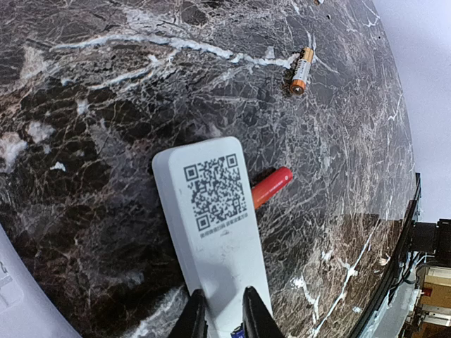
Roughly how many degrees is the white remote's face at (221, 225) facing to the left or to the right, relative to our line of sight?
To the right by 35 degrees.

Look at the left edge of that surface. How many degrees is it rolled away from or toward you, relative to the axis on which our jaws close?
Toward me by 35 degrees.

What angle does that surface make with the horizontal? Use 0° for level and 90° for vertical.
1 degree.

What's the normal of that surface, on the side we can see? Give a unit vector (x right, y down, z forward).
x=0.58, y=-0.03, z=-0.81

